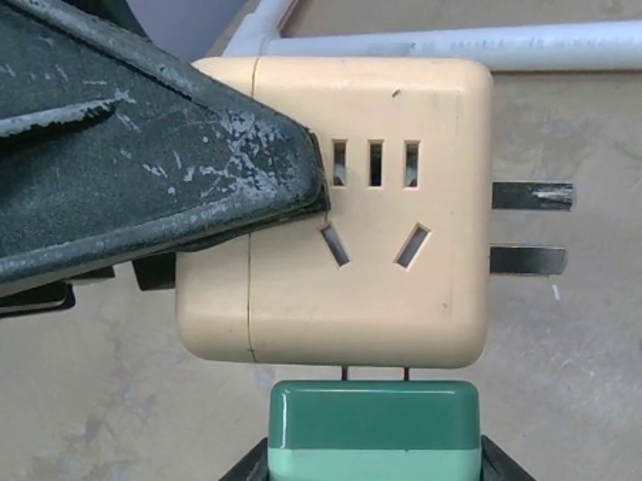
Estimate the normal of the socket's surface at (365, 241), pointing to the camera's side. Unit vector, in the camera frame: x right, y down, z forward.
x=-0.11, y=-0.19, z=-0.98
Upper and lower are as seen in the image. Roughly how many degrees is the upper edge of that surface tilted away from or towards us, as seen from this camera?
11° away
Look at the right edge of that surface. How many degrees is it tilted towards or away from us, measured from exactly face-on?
2° towards
